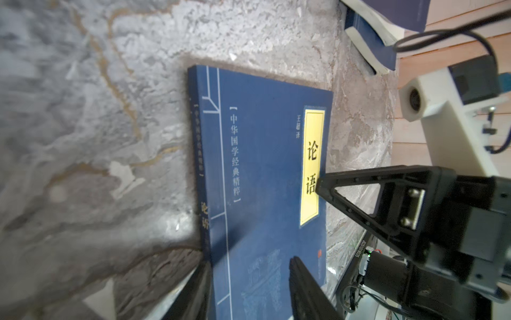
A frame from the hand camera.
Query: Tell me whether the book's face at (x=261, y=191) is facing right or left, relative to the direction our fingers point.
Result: right
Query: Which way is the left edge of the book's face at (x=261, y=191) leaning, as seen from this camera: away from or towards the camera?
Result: towards
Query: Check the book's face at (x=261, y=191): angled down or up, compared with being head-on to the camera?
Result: down
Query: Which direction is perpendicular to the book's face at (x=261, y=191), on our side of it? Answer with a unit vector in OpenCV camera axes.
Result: [0.68, 0.09, -0.72]
